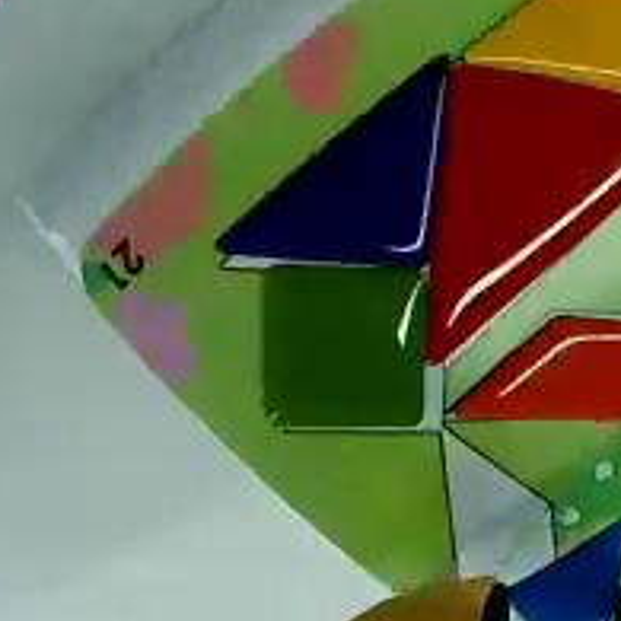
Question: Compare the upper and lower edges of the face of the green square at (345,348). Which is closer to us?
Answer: The upper edge

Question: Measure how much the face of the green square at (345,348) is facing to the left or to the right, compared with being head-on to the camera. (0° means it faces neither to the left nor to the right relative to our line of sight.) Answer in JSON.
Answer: {"direction": "right", "degrees": 4}

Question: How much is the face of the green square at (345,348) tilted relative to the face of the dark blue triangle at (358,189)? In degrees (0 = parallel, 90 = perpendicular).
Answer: 1 degree

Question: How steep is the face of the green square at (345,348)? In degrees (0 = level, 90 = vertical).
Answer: 1 degree

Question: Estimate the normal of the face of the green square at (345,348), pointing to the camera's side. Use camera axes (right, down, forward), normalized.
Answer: (0.01, 0.16, -0.99)

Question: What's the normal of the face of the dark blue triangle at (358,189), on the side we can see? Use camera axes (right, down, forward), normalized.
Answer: (0.02, 0.15, -0.99)

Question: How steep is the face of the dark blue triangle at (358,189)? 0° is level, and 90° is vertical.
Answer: 1 degree

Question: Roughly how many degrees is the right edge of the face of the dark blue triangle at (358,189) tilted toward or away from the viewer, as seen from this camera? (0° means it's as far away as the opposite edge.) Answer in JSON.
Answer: {"direction": "away", "degrees": 5}

